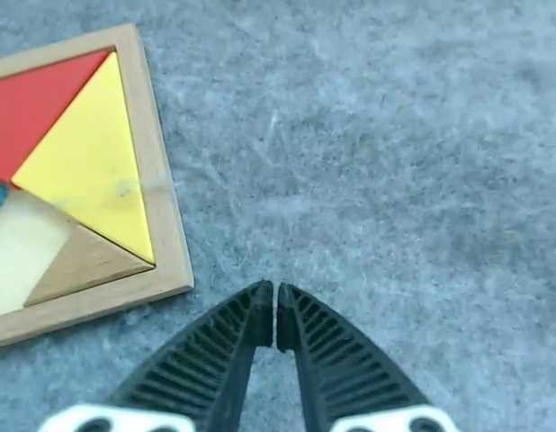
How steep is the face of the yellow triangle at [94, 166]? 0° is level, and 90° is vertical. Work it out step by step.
Normal (right, down, forward): [-0.08, -0.29, -0.95]
Up: [-0.11, -0.28, -0.95]
Result: 2°
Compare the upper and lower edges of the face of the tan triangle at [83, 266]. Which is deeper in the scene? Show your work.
Normal (right, down, forward): [-0.10, -0.26, -0.96]
Result: the upper edge
